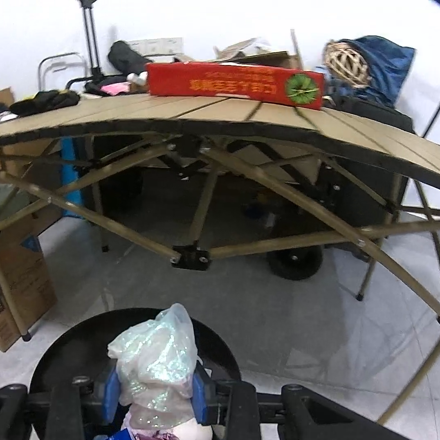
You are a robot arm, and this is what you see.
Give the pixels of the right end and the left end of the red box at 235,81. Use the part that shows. 323,95 and 147,79
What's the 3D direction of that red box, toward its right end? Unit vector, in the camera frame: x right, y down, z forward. (0.97, 0.18, -0.18)
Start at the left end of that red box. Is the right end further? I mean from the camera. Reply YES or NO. NO
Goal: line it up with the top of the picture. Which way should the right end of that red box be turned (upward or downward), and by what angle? turn it upward by 5°
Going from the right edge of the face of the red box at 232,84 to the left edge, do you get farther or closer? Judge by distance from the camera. farther
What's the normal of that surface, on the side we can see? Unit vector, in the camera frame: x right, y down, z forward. (-0.24, 0.47, -0.85)
